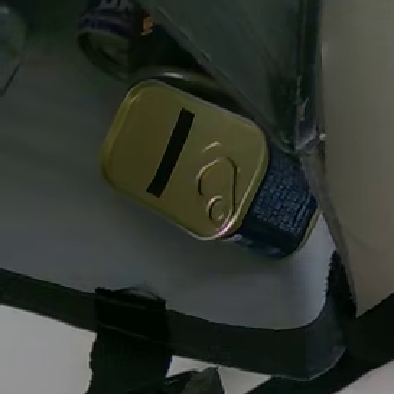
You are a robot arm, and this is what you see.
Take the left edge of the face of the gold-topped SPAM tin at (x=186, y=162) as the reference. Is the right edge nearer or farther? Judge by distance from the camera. Nearer.
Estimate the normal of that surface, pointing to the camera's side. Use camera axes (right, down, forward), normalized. [-0.70, -0.31, -0.65]
